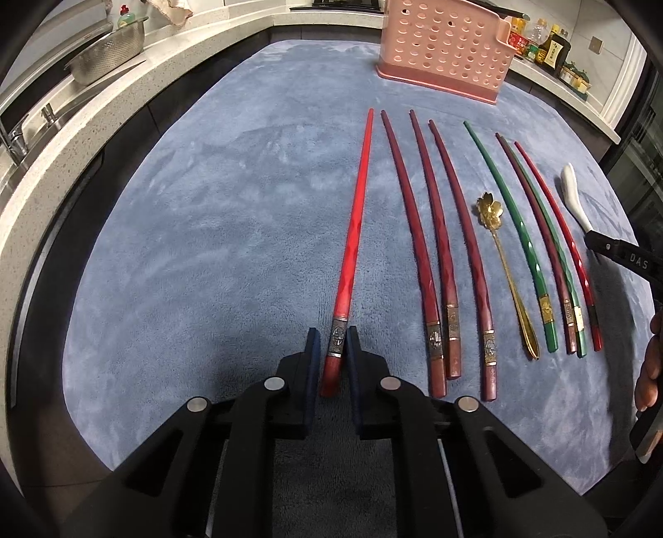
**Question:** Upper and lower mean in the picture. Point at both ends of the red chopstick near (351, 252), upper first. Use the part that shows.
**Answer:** (371, 108) and (326, 397)

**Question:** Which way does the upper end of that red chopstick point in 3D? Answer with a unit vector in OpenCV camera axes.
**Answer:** [0.17, -0.89, 0.43]

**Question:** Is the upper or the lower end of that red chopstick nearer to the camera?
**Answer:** Lower

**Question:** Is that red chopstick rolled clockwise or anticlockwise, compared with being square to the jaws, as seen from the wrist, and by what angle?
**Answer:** Clockwise by 13 deg

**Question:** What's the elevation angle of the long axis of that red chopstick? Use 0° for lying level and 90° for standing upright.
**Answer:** 0 deg

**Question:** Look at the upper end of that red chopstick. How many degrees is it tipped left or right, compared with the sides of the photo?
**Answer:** Right by 9 deg

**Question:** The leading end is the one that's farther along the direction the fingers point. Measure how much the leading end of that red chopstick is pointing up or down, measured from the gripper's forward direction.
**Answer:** Up by 49 deg

